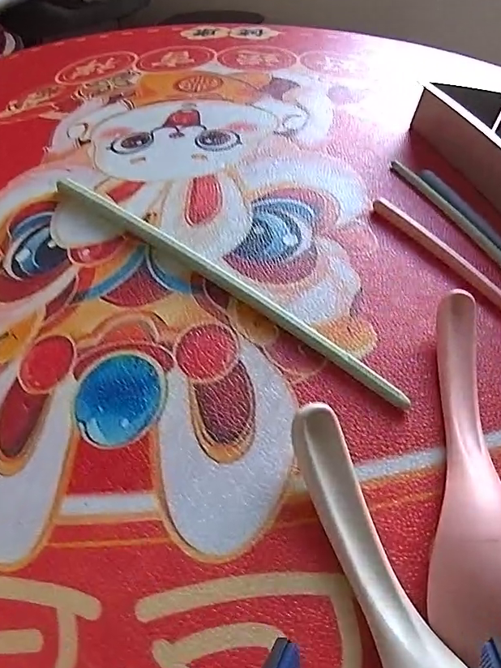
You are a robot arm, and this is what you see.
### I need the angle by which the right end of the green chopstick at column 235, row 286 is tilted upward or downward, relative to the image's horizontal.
down by 33°

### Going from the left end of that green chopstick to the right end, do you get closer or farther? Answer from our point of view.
closer

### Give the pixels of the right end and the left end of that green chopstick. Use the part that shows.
column 409, row 407 and column 58, row 181

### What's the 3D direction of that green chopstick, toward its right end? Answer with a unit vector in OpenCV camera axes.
[0.74, 0.53, -0.42]

